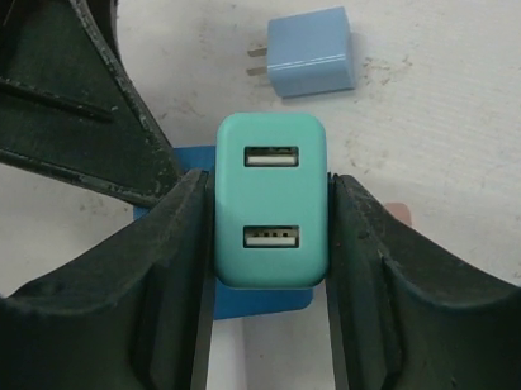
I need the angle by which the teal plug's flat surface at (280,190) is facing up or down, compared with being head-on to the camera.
9° up
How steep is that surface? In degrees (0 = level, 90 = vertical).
22°
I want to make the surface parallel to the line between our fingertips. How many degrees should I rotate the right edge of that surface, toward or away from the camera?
Turn it 1° toward the camera
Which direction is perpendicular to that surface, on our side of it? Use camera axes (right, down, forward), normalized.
[-0.02, -0.14, -0.99]
